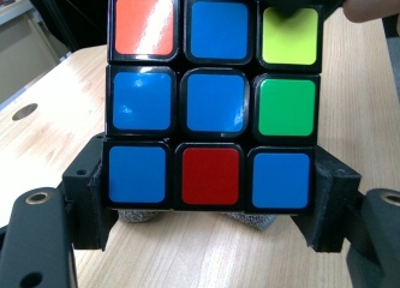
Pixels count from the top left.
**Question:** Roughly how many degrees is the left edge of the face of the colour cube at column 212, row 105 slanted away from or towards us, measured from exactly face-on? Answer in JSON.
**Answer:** {"direction": "towards", "degrees": 8}

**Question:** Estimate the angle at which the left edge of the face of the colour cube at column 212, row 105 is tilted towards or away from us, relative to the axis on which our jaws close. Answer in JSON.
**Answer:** {"direction": "away", "degrees": 1}

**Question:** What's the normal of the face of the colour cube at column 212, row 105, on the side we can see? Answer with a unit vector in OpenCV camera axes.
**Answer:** (0.09, 0.08, -0.99)

